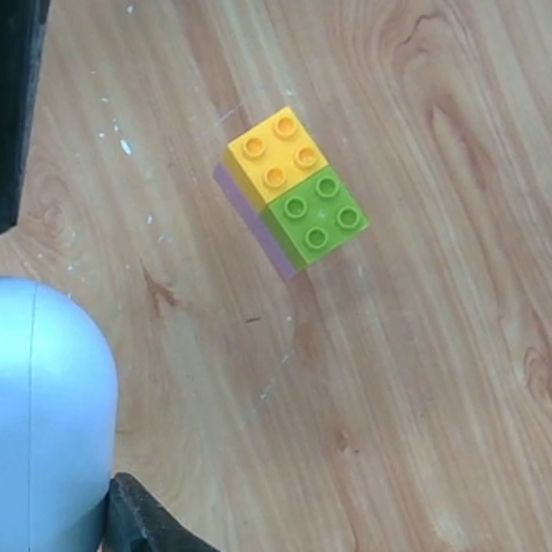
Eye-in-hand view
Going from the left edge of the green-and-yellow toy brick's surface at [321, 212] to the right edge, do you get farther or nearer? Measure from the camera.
Farther
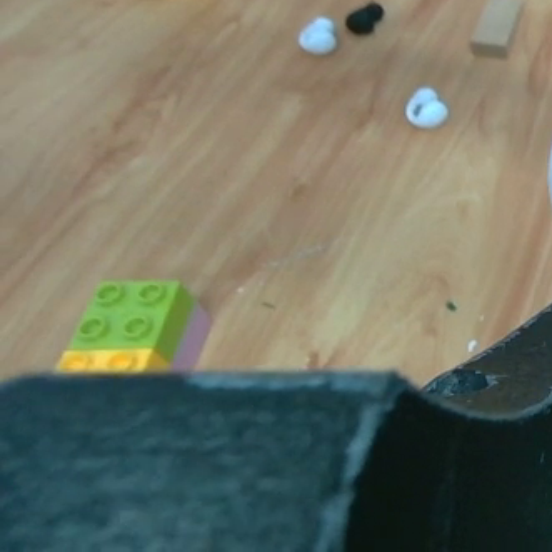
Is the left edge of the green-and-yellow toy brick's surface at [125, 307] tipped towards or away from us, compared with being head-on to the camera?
Away
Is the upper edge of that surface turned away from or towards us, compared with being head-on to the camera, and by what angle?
Away by 32°
